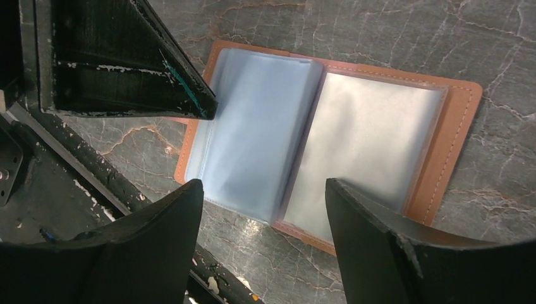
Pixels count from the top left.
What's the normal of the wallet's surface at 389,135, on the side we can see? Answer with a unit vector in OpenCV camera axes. [-0.34, -0.02, -0.94]
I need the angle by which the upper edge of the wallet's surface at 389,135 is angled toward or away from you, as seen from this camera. 4° away from me.
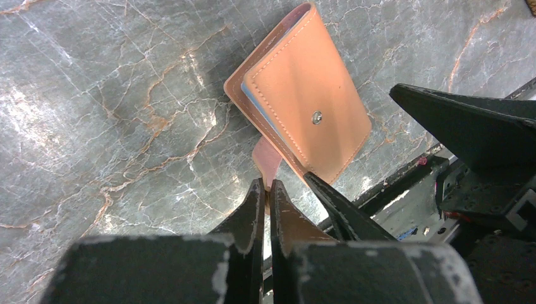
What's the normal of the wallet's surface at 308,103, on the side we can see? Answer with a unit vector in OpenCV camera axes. [0.55, 0.20, -0.81]
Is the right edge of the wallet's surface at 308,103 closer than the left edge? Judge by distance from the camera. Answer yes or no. No.
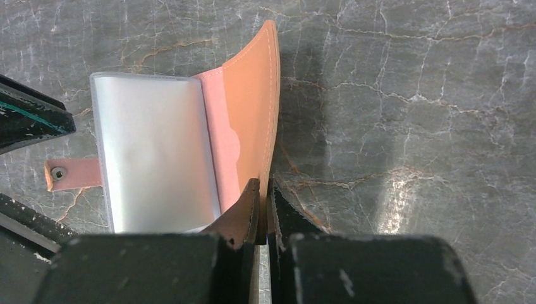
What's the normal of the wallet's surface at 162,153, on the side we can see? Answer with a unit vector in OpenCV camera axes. [0.61, -0.15, -0.78]
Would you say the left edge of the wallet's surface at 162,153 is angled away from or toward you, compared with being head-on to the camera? Toward me.
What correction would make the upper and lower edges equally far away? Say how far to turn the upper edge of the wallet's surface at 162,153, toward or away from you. Turn it 9° toward me.
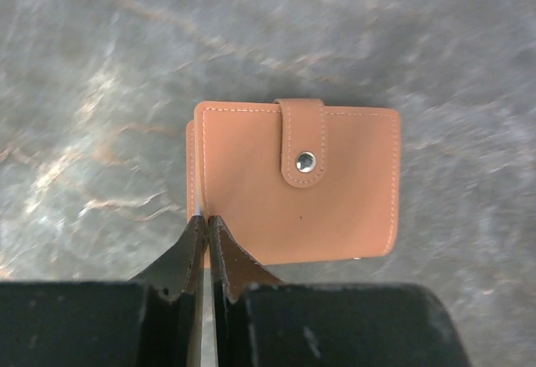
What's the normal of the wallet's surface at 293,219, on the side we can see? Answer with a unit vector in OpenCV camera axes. [0.33, 0.07, -0.94]
